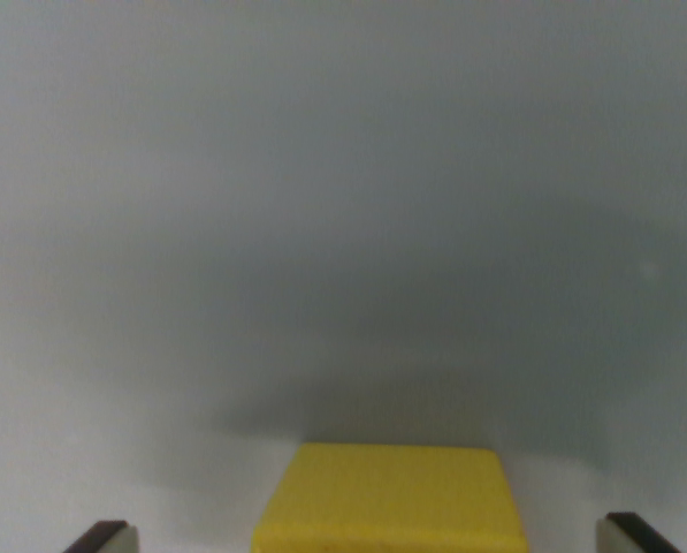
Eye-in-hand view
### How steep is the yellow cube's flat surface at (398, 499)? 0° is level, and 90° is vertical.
90°.

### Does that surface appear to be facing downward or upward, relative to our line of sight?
Up.

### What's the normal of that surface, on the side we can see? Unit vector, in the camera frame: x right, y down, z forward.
x=0.04, y=-1.00, z=-0.09

